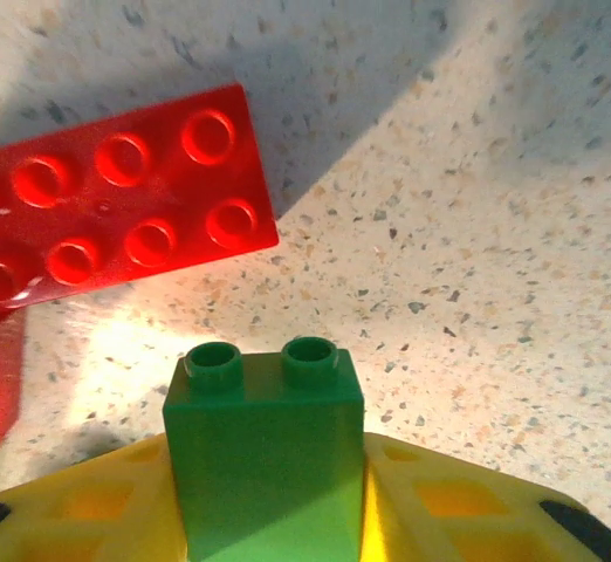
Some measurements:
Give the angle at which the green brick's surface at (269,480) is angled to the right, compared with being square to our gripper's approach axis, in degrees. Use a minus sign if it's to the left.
1
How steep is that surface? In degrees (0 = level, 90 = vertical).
2 degrees.
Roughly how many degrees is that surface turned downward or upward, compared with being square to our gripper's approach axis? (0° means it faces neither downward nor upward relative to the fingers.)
7 degrees up.
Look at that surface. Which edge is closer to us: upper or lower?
Upper.
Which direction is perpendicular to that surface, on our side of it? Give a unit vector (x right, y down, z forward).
[0.10, 0.31, -0.94]
